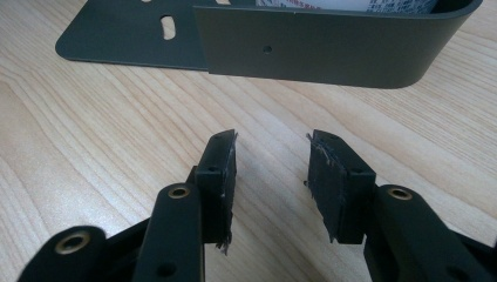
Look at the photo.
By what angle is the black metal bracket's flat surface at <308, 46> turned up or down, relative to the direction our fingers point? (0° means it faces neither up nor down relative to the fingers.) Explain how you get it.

Normal (right, down, forward): (-0.12, 0.87, -0.49)
Fingers: (-0.01, -0.31, 0.95)
Result: 43 degrees down

